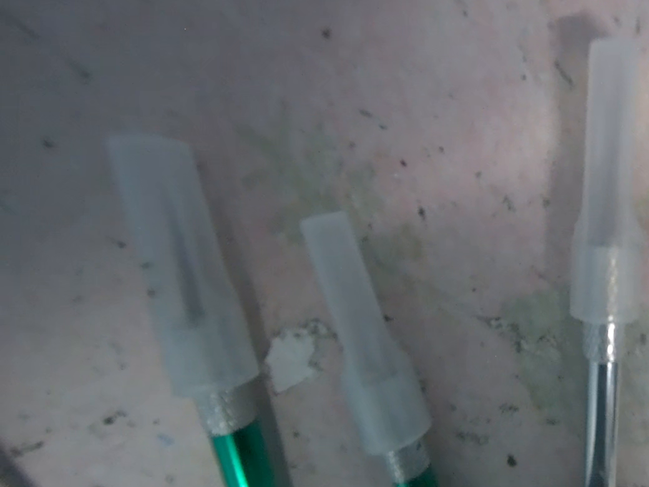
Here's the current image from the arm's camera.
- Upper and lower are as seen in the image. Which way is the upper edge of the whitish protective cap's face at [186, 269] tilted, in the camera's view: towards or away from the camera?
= towards the camera
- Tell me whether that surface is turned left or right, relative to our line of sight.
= left
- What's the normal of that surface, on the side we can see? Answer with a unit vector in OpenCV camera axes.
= (-0.44, 0.15, -0.89)
